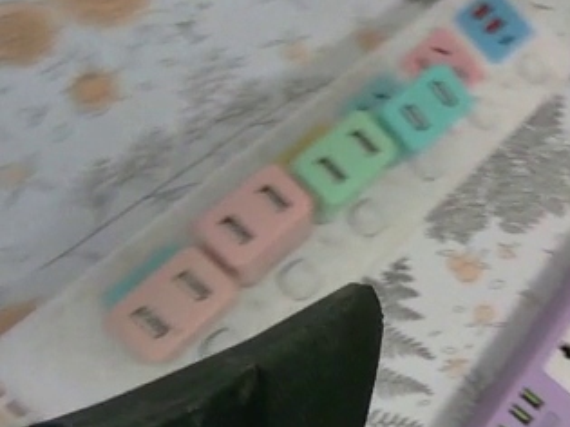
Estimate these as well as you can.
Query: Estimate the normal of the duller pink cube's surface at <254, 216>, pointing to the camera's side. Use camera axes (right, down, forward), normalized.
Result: (0.00, -0.26, -0.97)
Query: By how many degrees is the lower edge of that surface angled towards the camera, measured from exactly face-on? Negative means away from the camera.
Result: 15
